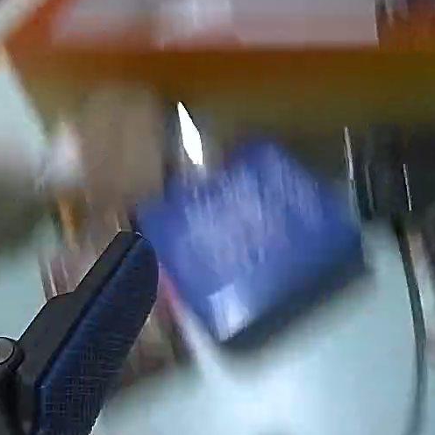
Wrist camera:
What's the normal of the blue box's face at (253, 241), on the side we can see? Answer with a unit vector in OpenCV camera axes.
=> x=-0.16, y=-0.59, z=-0.79
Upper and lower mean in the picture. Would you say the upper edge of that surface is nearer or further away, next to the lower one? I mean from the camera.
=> Further away
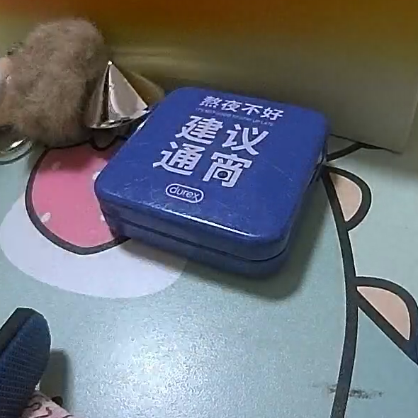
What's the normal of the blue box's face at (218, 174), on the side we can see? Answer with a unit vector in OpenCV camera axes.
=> x=-0.05, y=-0.63, z=-0.77
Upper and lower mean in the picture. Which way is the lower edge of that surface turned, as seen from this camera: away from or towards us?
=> Towards us
